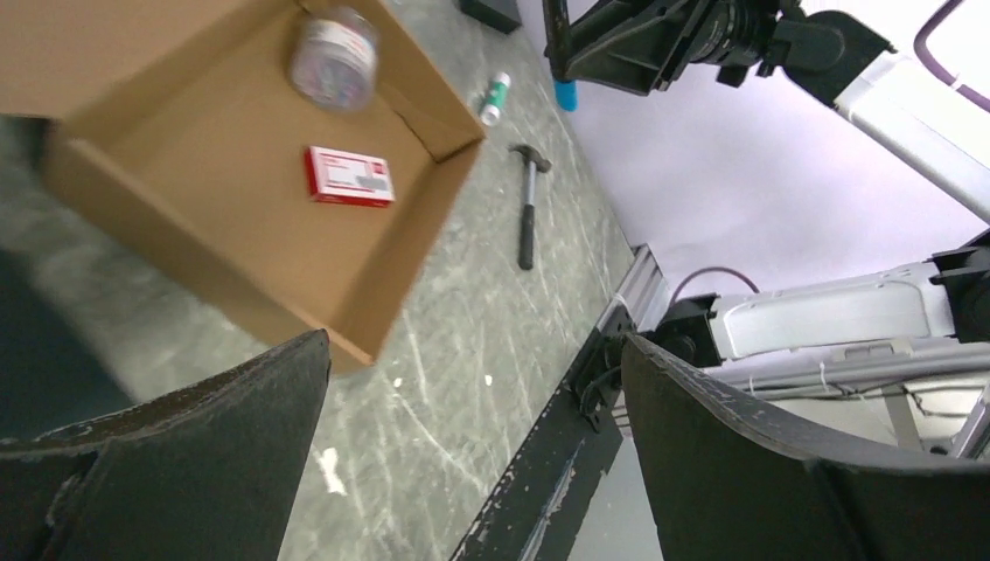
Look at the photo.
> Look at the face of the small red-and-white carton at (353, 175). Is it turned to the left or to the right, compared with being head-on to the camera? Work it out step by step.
Normal (right, down, forward): [0.74, -0.27, -0.62]
Result: Right
